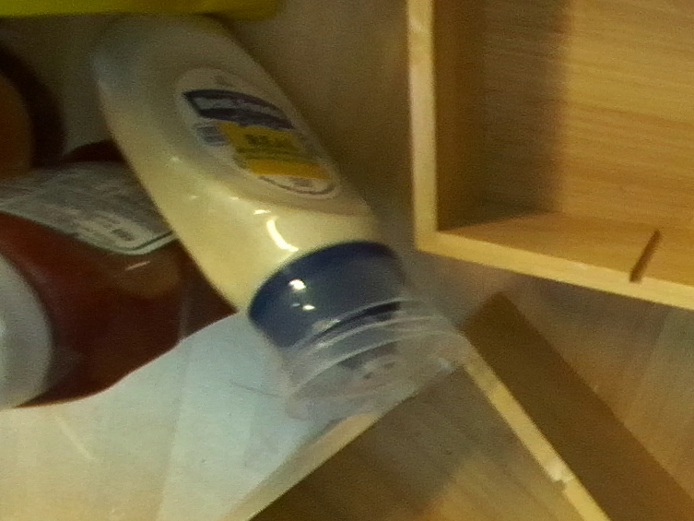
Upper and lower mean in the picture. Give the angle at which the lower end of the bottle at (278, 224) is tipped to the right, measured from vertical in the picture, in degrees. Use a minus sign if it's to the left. 34
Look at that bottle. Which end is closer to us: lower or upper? The lower end
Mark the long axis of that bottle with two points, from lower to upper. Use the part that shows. (398, 399) and (134, 12)
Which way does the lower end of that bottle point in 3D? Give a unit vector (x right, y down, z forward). (0.44, 0.74, -0.51)
